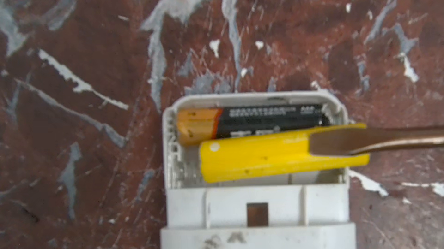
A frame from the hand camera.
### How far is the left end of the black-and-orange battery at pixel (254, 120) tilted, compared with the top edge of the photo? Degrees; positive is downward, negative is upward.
5

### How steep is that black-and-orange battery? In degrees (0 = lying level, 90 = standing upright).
5°

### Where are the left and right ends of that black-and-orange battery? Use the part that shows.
(177, 127) and (329, 114)

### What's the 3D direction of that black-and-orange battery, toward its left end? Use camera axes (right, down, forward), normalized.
[-0.99, 0.10, 0.04]

